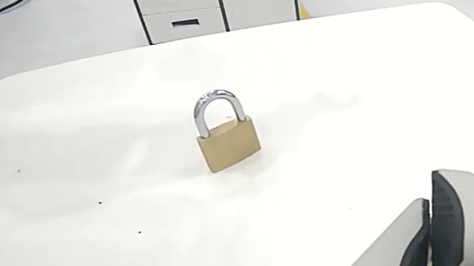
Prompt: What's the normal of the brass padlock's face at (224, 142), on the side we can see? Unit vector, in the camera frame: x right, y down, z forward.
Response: (0.33, 0.30, -0.90)

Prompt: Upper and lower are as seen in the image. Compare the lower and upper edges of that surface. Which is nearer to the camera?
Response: upper

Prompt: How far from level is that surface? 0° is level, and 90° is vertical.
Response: 80°

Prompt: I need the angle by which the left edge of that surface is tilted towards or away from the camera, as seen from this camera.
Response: 19° towards

